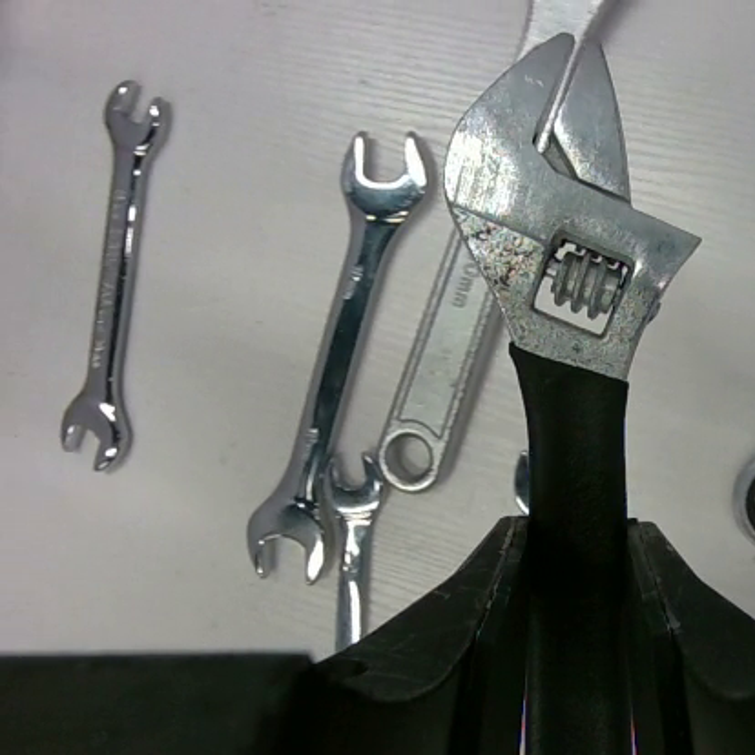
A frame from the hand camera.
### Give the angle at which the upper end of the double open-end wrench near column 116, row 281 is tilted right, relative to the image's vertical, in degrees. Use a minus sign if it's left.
8

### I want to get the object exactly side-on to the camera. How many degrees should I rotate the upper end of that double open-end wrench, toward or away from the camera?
turn it 4 degrees away from the camera

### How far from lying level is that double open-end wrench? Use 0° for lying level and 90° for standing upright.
0 degrees

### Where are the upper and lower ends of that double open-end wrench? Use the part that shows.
column 143, row 85 and column 91, row 469

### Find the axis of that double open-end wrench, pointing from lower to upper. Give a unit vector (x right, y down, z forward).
[0.19, -0.97, -0.13]

